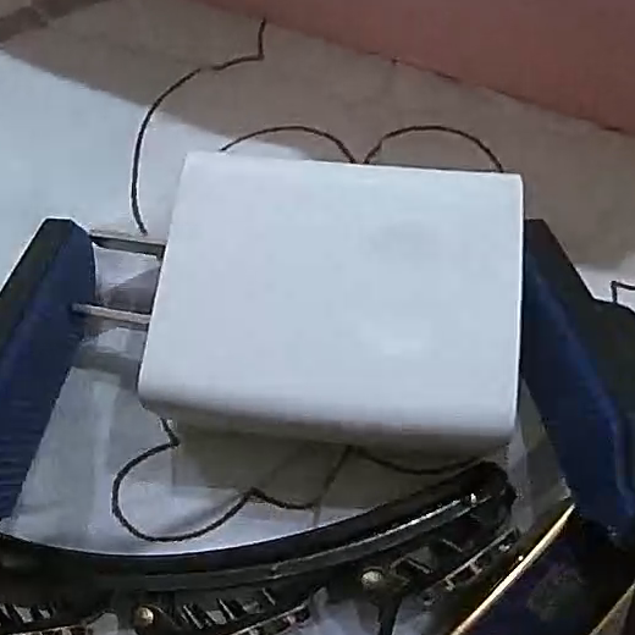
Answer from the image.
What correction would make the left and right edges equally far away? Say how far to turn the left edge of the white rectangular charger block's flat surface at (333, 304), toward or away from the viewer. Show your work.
Normal (right, down, forward): [-0.03, -0.29, -0.96]
Result: Turn it 1° toward the viewer.

